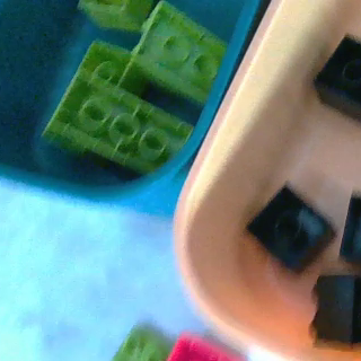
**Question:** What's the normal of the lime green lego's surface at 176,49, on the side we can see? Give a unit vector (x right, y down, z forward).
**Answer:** (0.04, -0.03, -1.00)

